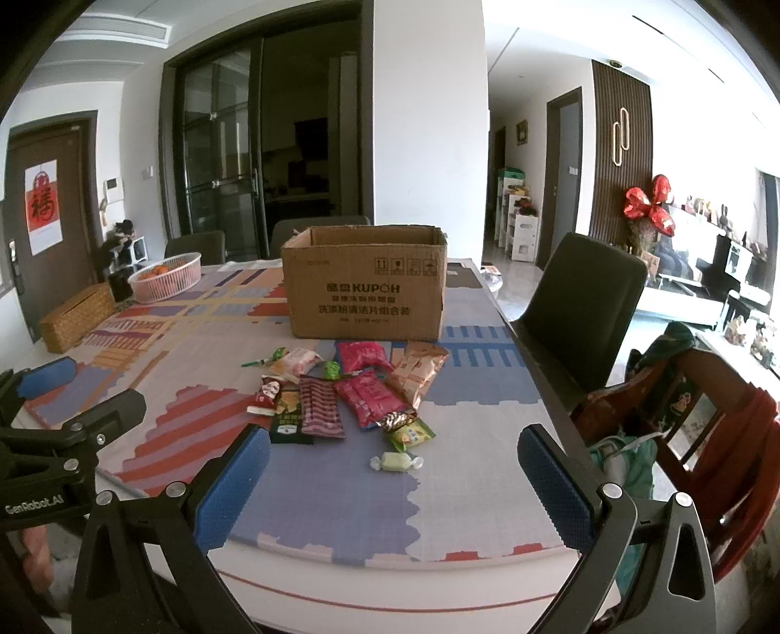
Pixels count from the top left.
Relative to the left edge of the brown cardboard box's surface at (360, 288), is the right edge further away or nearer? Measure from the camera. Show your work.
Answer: Normal (right, down, forward): (-0.08, 0.49, -0.87)
Result: Nearer
